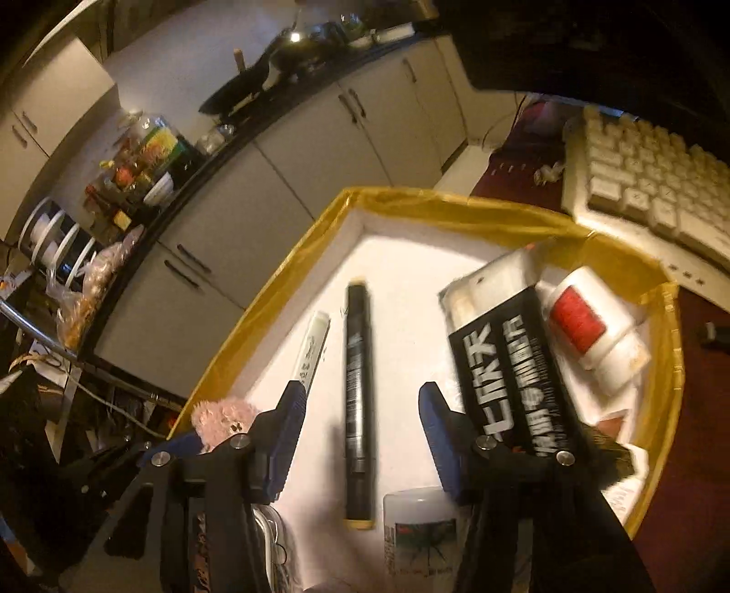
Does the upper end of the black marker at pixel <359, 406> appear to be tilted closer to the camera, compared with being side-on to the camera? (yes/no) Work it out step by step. Ends: upper <358, 282>; lower <361, 528>
Axis, lower to upper (right, down, forward): x=-0.02, y=-0.83, z=0.56
Result: No
